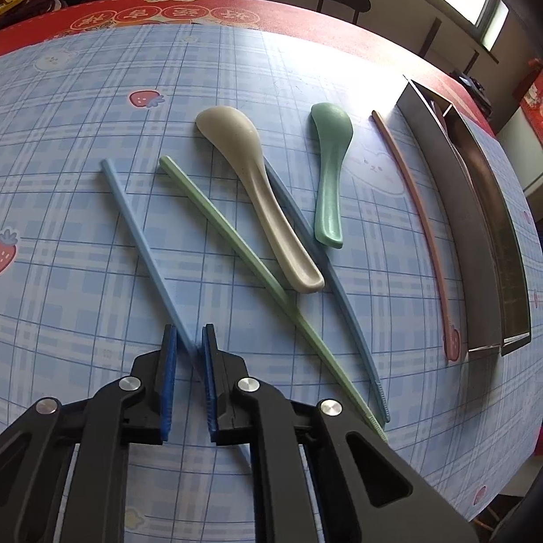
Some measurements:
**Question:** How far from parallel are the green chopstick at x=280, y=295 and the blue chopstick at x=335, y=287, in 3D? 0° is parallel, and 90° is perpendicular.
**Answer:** 13°

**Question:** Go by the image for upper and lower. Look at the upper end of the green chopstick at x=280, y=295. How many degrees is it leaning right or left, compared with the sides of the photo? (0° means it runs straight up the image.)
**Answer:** Left by 38°

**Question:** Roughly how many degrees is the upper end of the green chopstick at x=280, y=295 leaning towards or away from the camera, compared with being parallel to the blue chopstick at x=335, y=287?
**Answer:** Towards by 4°

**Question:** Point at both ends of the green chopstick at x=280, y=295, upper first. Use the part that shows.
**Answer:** x=160, y=157 and x=384, y=441

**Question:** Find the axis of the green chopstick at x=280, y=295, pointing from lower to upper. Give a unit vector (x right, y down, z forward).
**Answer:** (-0.64, -0.77, 0.06)

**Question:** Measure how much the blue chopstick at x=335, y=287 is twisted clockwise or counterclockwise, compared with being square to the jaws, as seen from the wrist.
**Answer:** Counterclockwise by 28°

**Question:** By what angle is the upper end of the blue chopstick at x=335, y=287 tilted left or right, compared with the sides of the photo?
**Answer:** Left by 26°

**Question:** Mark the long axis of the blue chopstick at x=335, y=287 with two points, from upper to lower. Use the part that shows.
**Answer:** x=259, y=161 and x=388, y=421

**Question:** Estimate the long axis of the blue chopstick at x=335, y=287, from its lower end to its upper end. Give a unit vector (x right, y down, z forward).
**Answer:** (-0.46, -0.87, 0.14)

